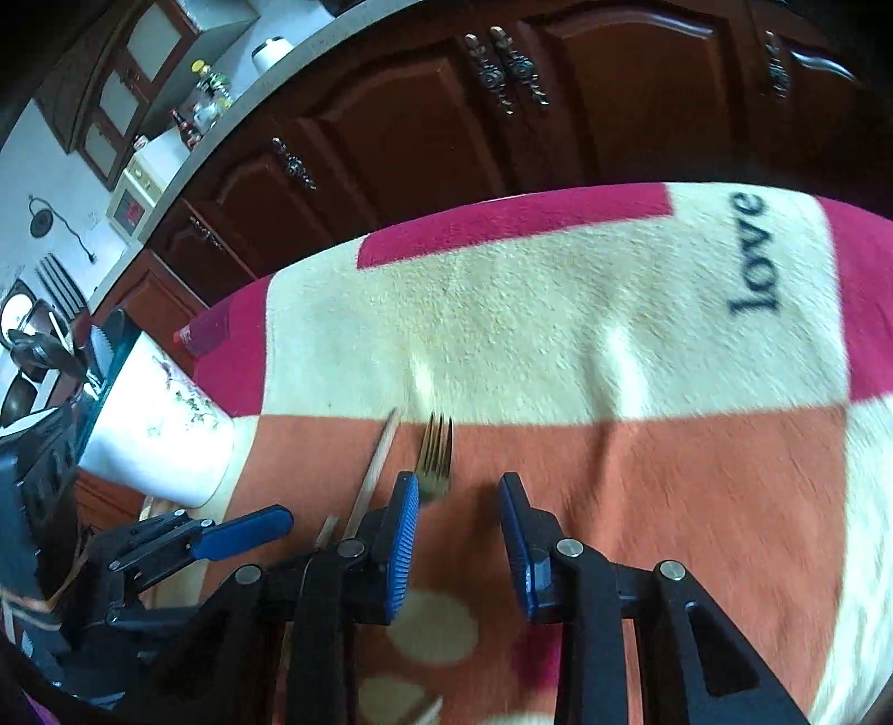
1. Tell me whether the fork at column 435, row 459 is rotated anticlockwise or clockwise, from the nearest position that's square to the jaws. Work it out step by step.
Ends: upper column 441, row 413; lower column 429, row 504
Axis, lower to upper (right, down, forward): [0.11, -0.83, 0.55]
Fingers: [0.01, -0.16, 0.99]
Result: clockwise
